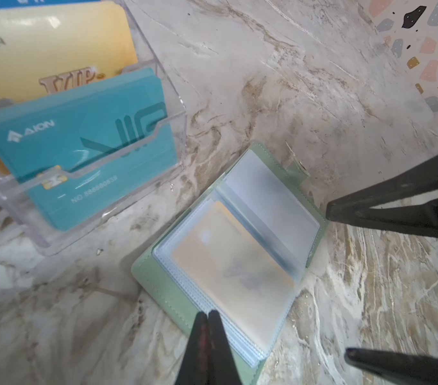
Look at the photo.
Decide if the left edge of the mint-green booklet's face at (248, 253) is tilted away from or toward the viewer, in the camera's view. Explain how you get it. Normal (right, down, forward): [0.46, -0.38, -0.80]
Result: toward
